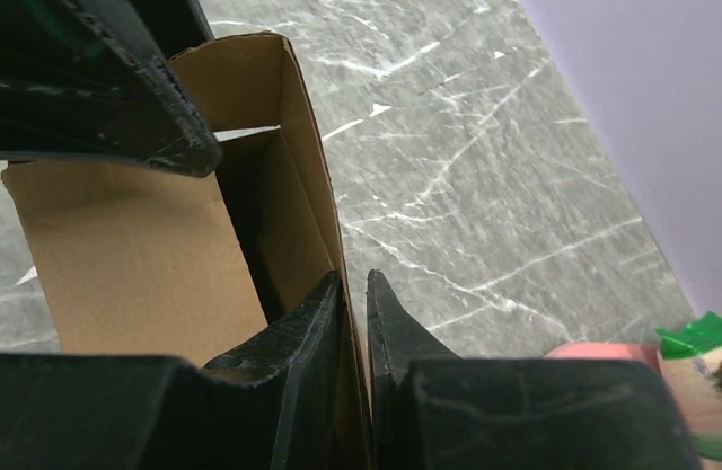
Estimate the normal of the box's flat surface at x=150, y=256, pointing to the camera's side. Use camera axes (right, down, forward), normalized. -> (0.34, -0.11, -0.93)
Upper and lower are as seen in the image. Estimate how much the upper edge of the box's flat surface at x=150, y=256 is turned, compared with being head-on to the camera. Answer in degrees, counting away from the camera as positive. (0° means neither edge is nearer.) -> 4
